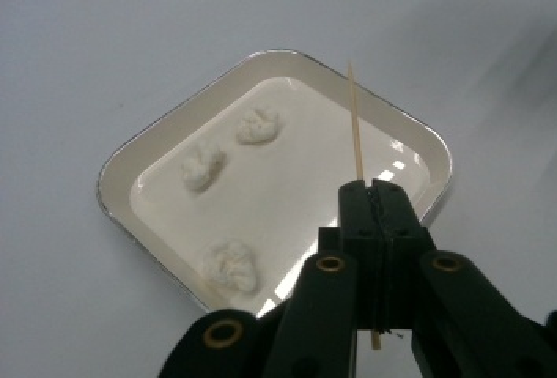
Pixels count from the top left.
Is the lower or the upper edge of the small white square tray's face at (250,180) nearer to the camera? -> lower
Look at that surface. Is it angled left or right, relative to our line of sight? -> left
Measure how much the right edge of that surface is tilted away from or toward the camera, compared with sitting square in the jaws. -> 3° away
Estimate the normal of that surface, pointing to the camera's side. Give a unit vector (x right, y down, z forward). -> (-0.08, -0.49, -0.87)
